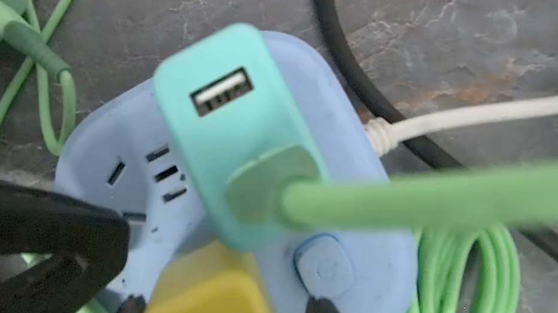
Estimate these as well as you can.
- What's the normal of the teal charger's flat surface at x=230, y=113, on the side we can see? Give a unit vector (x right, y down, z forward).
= x=0.09, y=0.00, z=-1.00
